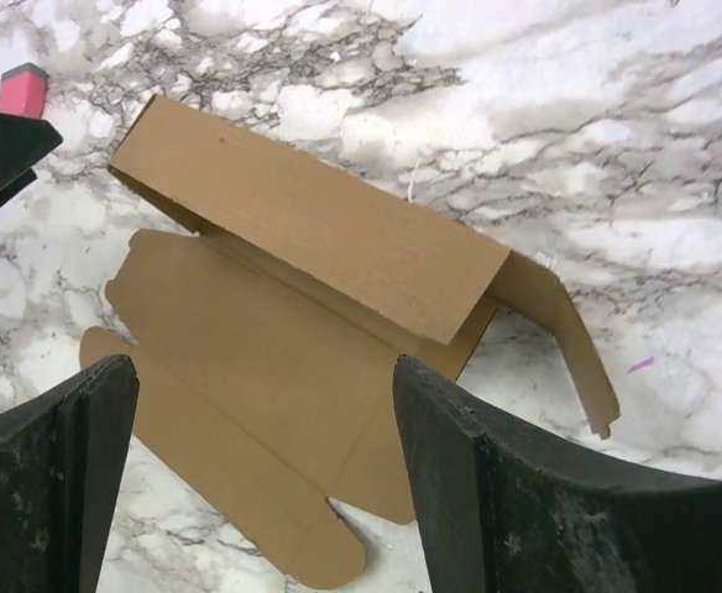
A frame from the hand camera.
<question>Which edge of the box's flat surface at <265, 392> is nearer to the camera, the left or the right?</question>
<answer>right</answer>
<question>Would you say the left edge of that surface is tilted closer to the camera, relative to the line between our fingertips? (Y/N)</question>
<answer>N</answer>
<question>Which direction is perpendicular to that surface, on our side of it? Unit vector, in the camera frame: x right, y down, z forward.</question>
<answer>(-0.33, -0.20, -0.92)</answer>
